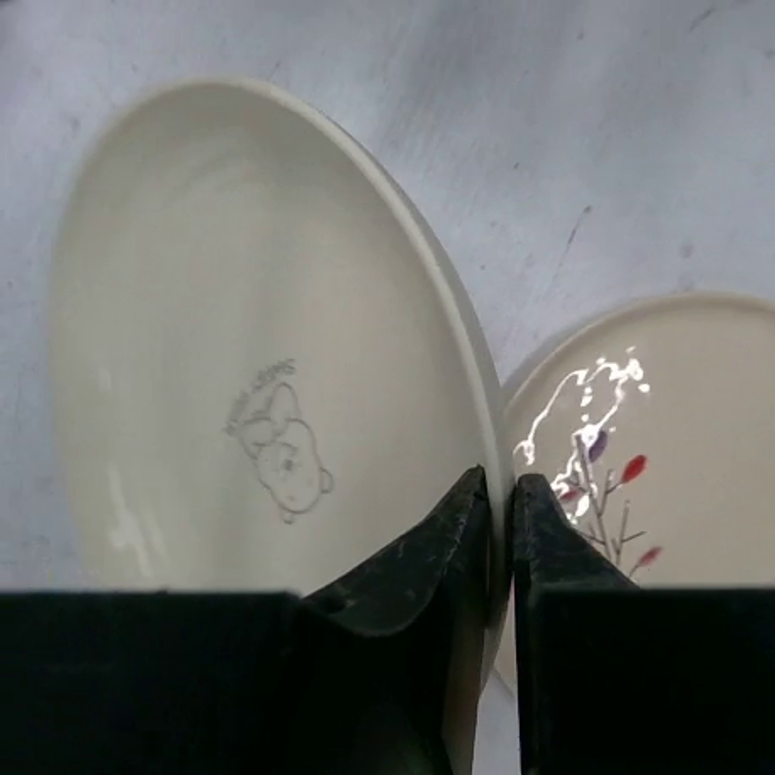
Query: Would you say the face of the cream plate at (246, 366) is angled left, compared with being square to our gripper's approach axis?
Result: yes
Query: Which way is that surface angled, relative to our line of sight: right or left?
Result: left
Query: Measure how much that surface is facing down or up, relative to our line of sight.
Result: 12 degrees down
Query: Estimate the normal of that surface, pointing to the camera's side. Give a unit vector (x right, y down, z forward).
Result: x=-0.51, y=0.17, z=-0.84
